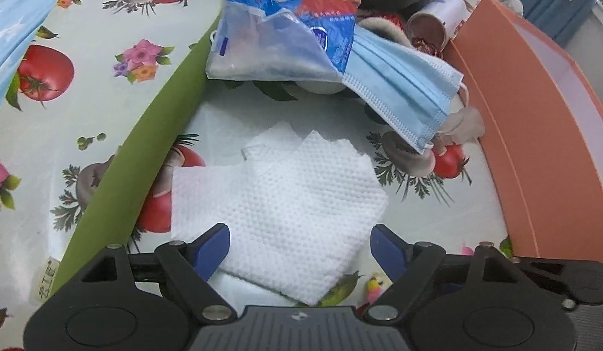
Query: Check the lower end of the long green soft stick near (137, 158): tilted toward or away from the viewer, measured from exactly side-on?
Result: Toward
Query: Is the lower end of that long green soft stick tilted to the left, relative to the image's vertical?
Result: Yes
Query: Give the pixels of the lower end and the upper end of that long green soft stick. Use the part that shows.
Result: (71, 304) and (233, 27)
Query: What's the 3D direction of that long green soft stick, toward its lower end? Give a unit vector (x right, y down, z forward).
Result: (-0.26, 0.83, -0.49)
